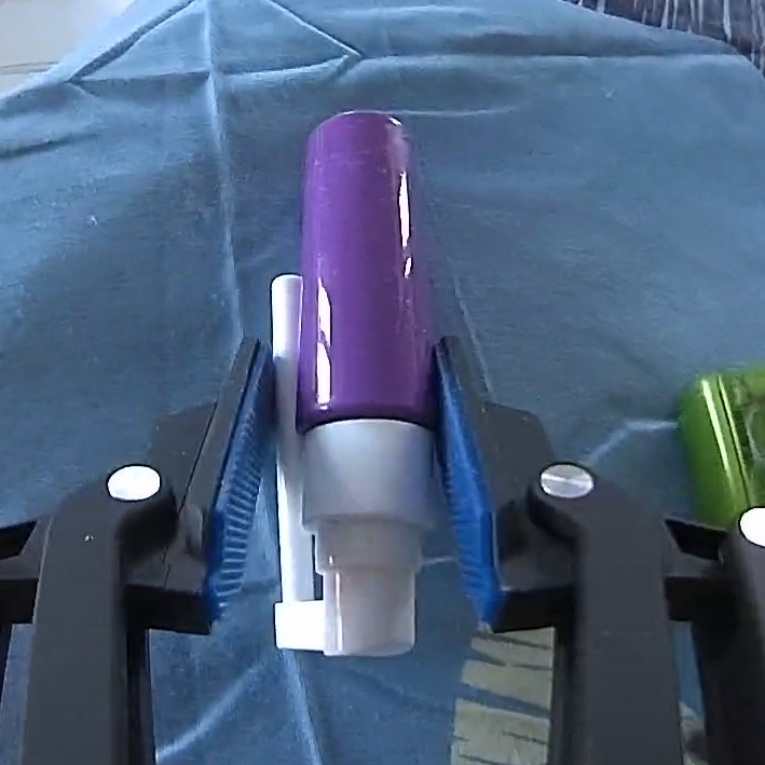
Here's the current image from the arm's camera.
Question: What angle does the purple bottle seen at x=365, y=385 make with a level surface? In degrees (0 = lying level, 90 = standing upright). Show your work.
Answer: Ends: lower x=371, y=654; upper x=357, y=112
Axis, upper to lower (right, down, forward): x=0.04, y=0.89, z=-0.45
Up: x=0.14, y=-0.39, z=-0.91
Result: 4 deg

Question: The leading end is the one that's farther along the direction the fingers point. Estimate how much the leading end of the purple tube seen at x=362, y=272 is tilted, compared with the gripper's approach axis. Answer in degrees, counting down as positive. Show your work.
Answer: Ends: upper x=355, y=112; lower x=369, y=432
Axis, lower to upper (right, down, forward): x=-0.05, y=-0.89, z=0.46
Fingers: x=-0.05, y=-0.52, z=0.85
Result: -31

